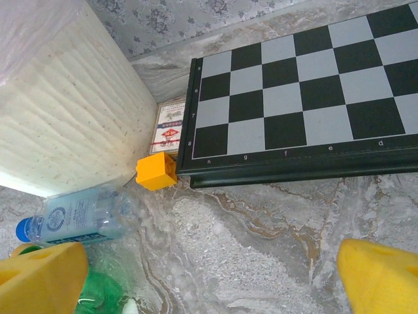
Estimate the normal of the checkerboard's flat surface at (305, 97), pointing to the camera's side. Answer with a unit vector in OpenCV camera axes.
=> (-0.36, -0.45, -0.82)
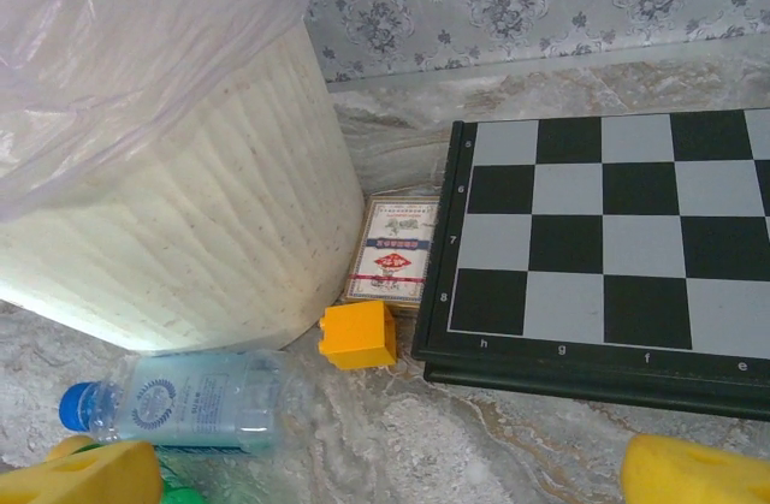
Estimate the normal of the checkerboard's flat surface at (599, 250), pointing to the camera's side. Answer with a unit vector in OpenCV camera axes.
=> (-0.26, -0.53, -0.81)
